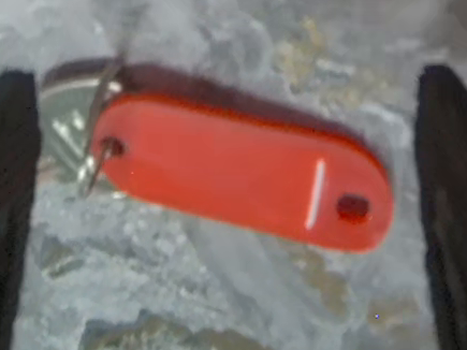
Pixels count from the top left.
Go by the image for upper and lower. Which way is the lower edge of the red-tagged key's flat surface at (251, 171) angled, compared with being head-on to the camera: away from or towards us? away
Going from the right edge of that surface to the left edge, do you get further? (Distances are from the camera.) yes
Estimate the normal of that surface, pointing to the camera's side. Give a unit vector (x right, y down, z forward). x=-0.19, y=0.72, z=-0.66
